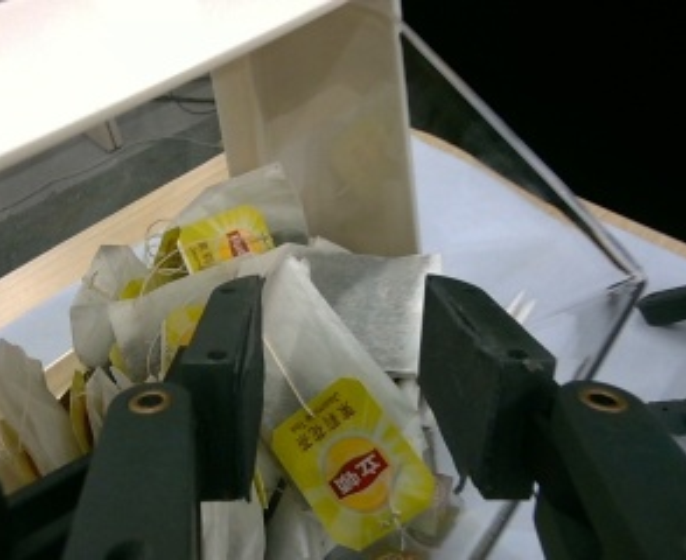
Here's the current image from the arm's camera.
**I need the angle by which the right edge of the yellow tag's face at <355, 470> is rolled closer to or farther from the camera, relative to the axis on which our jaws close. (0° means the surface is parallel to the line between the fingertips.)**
21 degrees closer

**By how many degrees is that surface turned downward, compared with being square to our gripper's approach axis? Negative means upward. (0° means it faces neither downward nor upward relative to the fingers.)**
-18

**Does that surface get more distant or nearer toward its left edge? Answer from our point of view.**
More distant

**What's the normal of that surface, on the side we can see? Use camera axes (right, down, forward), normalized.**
x=-0.29, y=0.01, z=-0.96

